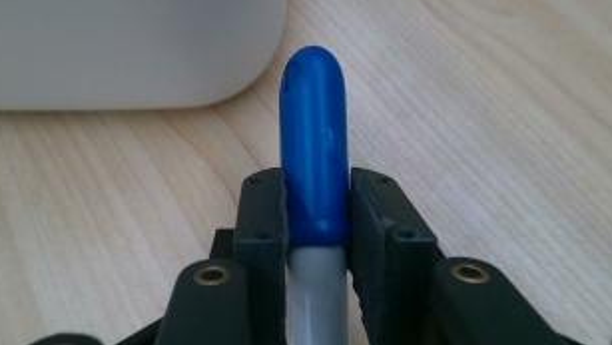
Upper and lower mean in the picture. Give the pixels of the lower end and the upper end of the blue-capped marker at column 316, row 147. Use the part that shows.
column 317, row 246 and column 315, row 46

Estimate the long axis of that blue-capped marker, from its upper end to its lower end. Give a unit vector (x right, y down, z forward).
[0.01, 0.99, -0.17]

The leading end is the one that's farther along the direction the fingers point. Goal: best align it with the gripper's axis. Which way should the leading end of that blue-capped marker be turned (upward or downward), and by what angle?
turn it 62° down

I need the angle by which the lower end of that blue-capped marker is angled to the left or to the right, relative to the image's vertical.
1° right

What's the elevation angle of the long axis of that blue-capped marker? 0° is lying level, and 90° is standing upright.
12°

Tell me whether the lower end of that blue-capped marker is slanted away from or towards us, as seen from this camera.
towards

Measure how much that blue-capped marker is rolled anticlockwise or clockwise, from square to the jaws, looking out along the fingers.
0°

